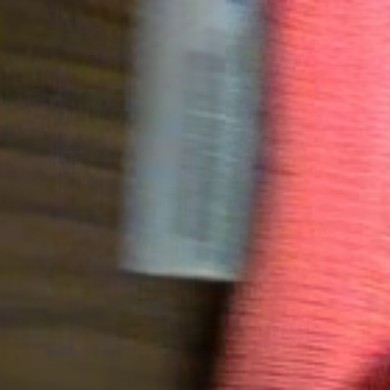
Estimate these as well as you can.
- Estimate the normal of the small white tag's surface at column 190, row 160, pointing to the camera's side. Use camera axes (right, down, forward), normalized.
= [0.45, -0.07, -0.89]
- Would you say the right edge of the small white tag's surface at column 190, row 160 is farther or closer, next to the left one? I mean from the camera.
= farther
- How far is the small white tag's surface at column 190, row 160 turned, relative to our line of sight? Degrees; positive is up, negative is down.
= 6
